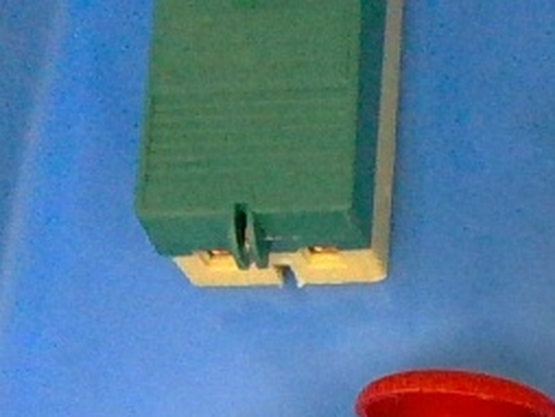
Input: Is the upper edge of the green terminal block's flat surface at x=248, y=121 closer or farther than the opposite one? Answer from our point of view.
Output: farther
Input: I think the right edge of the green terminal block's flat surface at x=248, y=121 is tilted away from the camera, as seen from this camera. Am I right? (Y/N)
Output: N
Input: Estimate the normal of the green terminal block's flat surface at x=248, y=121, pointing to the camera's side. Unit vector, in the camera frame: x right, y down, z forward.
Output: [-0.33, -0.49, -0.81]
